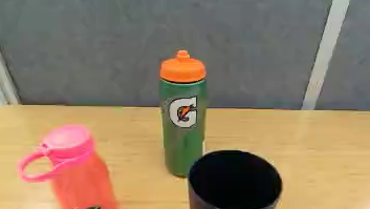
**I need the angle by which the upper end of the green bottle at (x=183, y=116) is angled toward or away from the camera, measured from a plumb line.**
away from the camera by 1°

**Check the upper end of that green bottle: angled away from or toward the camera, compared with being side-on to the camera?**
toward the camera

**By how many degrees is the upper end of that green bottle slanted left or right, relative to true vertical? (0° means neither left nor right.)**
right by 1°

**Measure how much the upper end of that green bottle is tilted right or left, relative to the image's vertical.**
right by 1°

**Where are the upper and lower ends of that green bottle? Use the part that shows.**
(x=184, y=51) and (x=182, y=176)

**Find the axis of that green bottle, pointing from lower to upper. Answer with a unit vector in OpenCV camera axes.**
(0.02, -0.91, -0.41)

